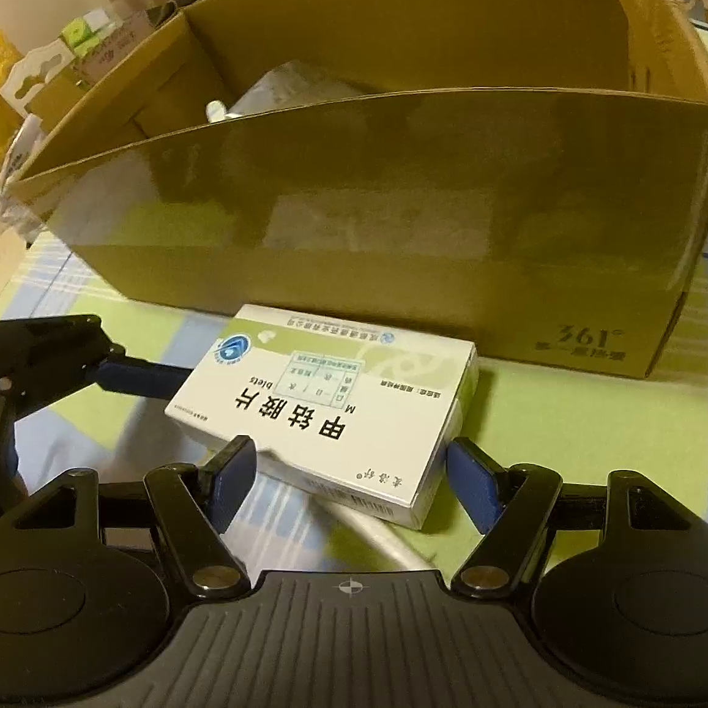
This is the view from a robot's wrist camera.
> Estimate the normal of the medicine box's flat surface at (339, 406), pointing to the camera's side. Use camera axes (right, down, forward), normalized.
x=-0.30, y=-0.54, z=-0.79
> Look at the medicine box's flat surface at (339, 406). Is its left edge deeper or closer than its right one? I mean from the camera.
Deeper
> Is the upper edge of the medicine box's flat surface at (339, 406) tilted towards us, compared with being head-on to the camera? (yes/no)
No
